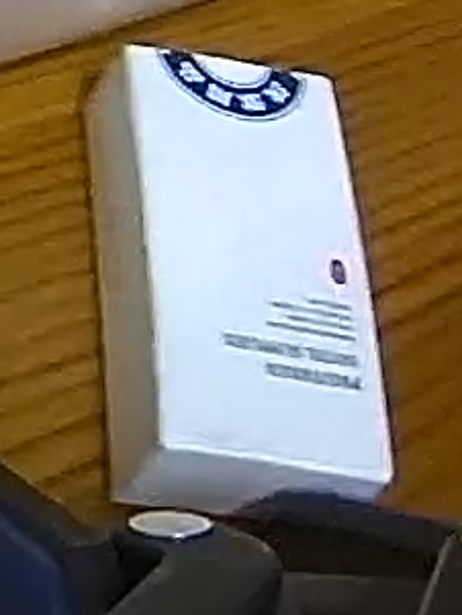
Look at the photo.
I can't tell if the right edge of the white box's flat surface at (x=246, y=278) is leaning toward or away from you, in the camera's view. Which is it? Away.
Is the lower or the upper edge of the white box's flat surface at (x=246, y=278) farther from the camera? Upper.
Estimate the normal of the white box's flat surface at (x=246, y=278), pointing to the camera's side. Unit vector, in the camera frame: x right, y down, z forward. x=0.42, y=-0.53, z=-0.74
